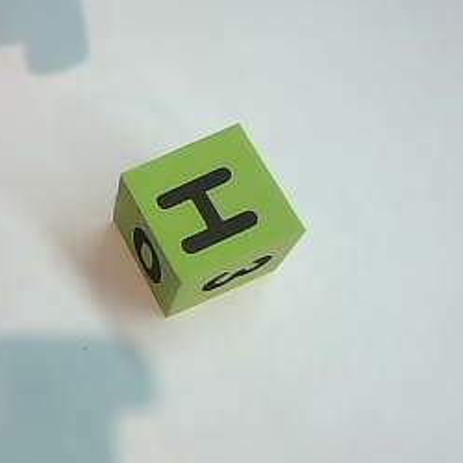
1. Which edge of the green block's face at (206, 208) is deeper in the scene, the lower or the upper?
The upper edge
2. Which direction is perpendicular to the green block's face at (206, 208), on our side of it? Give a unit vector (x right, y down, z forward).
(0.15, -0.33, -0.93)
